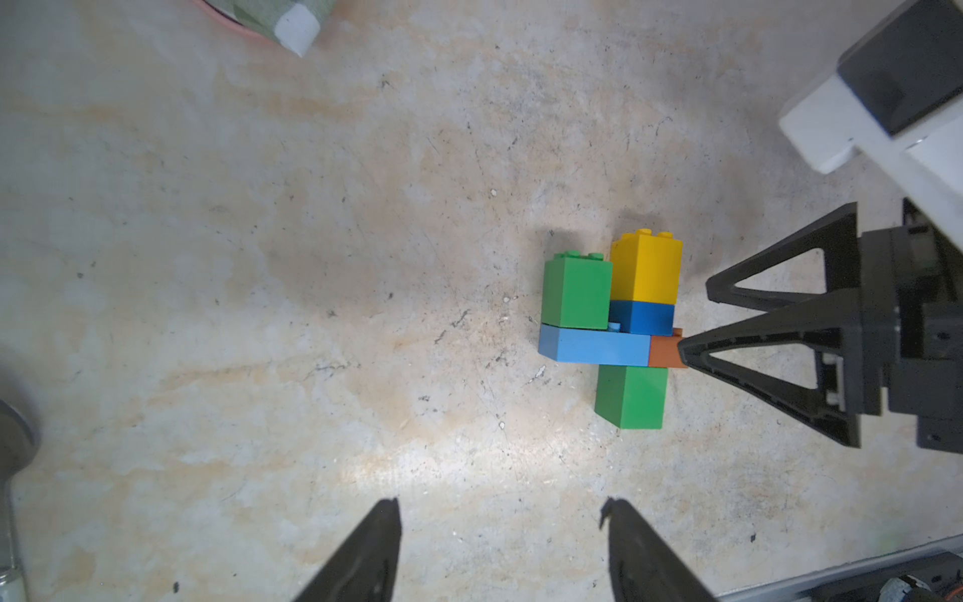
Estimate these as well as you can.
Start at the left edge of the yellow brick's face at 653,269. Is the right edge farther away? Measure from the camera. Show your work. Normal (right, down, forward): (0.16, 0.02, -0.99)
Result: yes
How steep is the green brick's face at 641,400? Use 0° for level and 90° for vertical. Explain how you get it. Normal (right, down, forward): (0.09, 0.07, -0.99)
Up: (0.21, 0.03, -0.98)
Result: 7 degrees
